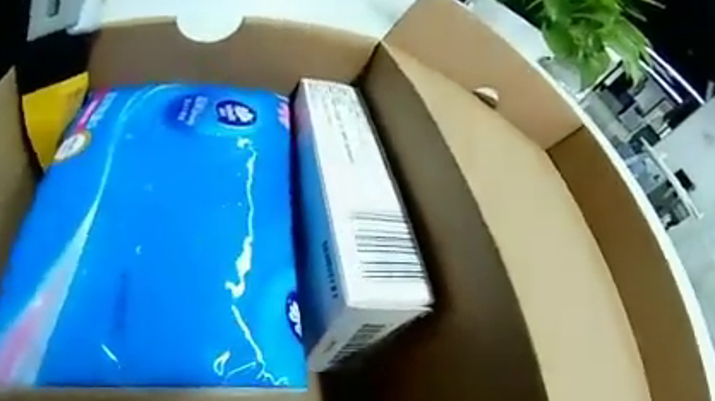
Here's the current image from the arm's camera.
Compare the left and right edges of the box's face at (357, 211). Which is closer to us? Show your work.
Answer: Normal (right, down, forward): x=0.30, y=-0.67, z=-0.68
Result: left
